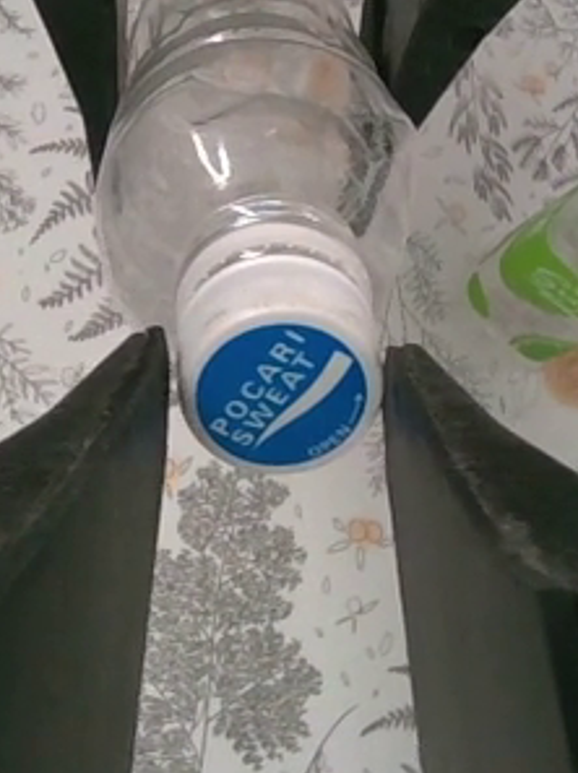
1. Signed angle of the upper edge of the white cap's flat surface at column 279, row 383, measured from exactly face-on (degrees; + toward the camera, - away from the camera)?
33
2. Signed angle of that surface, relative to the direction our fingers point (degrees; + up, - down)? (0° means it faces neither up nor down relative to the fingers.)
25
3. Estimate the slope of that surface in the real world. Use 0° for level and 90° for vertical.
46°.
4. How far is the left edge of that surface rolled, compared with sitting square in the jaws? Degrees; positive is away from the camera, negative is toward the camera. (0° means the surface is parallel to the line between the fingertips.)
-7
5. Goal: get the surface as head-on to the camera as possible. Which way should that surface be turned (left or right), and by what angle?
Turn it left by 8°.
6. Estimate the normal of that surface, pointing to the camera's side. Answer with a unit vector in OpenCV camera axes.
[0.13, 0.54, -0.83]
